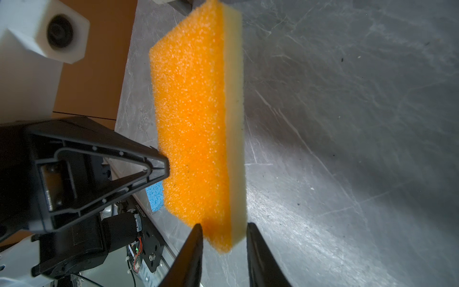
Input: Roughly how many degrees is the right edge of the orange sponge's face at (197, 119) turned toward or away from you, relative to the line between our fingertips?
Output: 46 degrees toward.
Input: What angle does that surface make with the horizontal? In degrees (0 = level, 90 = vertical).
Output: 13 degrees.
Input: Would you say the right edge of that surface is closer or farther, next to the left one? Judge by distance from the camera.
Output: Closer.
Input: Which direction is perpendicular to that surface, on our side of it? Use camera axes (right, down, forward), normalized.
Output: [-0.69, 0.14, -0.71]
